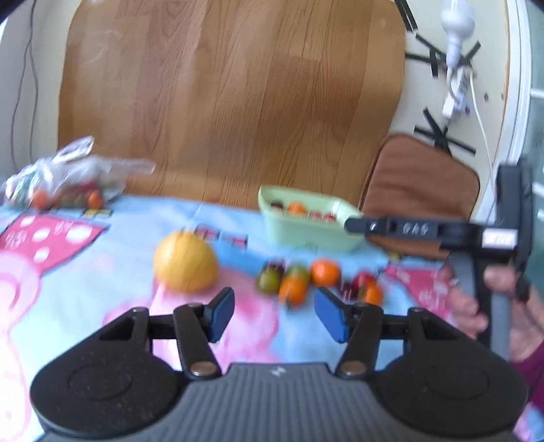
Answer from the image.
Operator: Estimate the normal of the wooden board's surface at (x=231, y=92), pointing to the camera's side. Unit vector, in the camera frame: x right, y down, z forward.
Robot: x=0.03, y=0.44, z=-0.90
